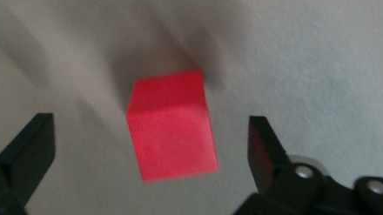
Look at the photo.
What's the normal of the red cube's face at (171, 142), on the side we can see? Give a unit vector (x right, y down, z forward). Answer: x=0.01, y=0.44, z=-0.90
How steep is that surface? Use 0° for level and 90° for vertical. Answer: 3°
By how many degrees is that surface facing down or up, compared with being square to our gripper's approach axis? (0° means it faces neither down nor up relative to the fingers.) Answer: 5° down
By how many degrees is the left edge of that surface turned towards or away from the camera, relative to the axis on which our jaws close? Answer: 2° away
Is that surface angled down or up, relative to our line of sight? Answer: down
